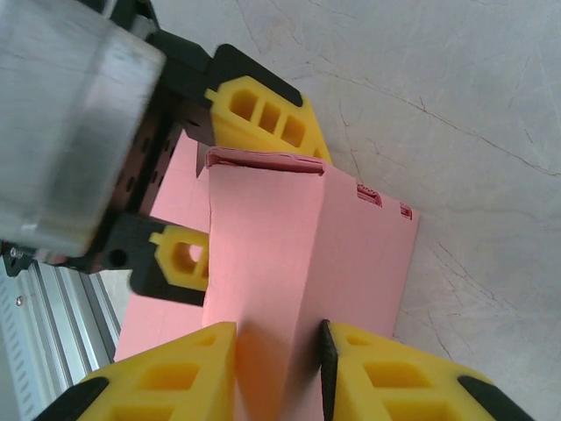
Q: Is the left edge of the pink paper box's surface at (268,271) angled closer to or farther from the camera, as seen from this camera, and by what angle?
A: 34 degrees farther
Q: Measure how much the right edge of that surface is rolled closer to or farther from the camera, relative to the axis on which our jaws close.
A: 32 degrees closer
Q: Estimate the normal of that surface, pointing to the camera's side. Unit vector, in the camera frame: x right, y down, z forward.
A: [-0.53, -0.12, -0.84]
